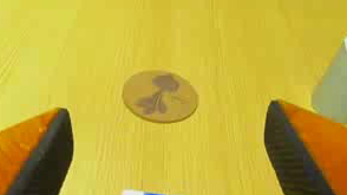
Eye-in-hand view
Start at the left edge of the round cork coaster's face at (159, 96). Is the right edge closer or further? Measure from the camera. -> further
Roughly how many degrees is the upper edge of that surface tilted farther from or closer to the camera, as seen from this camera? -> 41 degrees farther
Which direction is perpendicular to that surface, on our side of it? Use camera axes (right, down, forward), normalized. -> x=0.21, y=-0.64, z=-0.74
